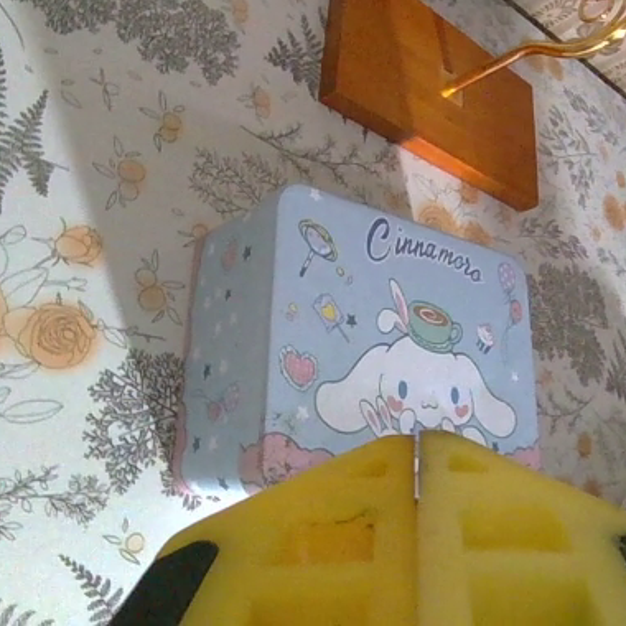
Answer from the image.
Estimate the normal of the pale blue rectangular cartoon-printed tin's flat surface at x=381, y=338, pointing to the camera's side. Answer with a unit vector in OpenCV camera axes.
(0.59, -0.16, -0.79)

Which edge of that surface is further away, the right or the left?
right

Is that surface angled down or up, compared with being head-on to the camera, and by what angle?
11° up

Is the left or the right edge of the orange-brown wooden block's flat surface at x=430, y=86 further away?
right

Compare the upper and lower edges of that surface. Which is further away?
upper

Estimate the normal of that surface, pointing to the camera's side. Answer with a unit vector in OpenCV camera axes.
(0.59, -0.17, -0.79)

